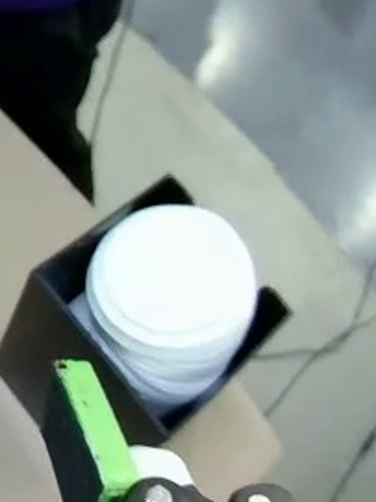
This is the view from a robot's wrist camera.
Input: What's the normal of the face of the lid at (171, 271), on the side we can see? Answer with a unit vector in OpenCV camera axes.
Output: x=0.06, y=-0.58, z=-0.82
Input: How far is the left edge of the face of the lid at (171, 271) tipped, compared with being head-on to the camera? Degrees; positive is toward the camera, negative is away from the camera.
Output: 3
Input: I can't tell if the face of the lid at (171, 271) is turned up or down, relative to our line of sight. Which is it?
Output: Up
